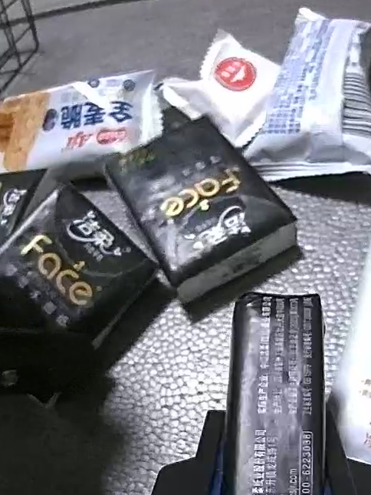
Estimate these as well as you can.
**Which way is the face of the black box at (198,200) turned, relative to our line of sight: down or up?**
up

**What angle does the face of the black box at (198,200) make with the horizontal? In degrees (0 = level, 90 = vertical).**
6 degrees

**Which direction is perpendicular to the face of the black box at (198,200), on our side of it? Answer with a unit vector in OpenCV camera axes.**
[-0.25, -0.49, -0.83]

